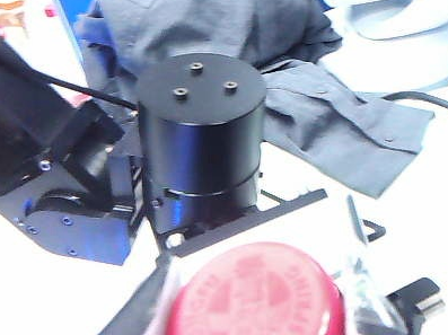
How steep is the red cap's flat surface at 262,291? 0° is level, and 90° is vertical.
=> 6°
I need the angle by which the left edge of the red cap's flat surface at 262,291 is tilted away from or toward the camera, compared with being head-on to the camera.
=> Away from the camera by 5°
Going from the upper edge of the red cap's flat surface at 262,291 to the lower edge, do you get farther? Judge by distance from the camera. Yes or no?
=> No
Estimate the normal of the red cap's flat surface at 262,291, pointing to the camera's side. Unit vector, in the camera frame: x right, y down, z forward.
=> [-0.11, -0.74, -0.66]
